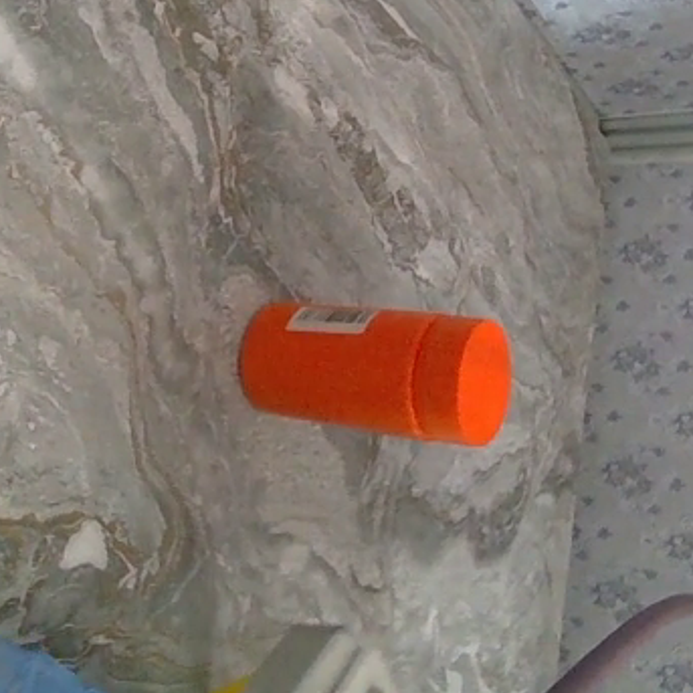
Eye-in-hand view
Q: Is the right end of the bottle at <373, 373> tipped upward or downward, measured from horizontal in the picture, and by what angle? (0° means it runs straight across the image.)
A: Downward by 7°.
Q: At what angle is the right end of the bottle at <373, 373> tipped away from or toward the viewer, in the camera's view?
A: Toward the viewer by 30°.
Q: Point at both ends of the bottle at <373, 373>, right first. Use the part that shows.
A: <512, 390> and <238, 356>
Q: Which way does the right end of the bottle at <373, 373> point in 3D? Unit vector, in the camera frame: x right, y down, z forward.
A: [0.85, 0.09, -0.52]
